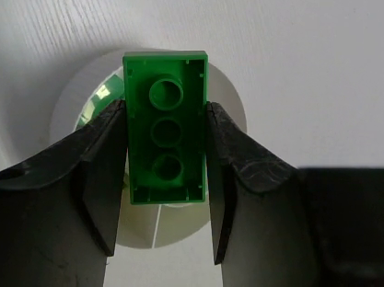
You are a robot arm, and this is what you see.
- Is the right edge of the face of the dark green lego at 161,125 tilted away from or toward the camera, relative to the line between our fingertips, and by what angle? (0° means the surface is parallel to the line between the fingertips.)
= 5° away from the camera.
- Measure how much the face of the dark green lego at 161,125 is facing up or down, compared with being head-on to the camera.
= 21° down.
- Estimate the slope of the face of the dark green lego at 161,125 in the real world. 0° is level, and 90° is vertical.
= 26°.
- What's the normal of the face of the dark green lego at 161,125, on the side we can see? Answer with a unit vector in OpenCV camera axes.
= [0.11, 0.40, -0.91]
